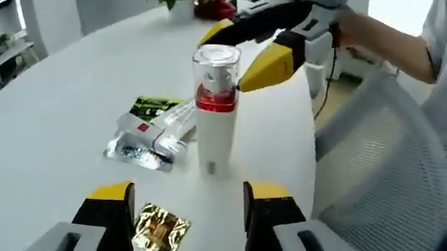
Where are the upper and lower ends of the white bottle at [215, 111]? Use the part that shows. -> [212, 45] and [215, 177]
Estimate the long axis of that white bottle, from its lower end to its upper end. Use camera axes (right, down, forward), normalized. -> [0.01, -0.76, -0.65]
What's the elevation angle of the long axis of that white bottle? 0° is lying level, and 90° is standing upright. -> 85 deg
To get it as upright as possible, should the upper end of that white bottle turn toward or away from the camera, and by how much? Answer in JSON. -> {"turn": "toward", "degrees": 4}
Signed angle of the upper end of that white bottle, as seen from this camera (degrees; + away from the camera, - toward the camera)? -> -42
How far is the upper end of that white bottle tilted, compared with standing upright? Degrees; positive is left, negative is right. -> 3
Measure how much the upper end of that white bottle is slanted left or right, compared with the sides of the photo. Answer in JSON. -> {"direction": "left", "degrees": 1}
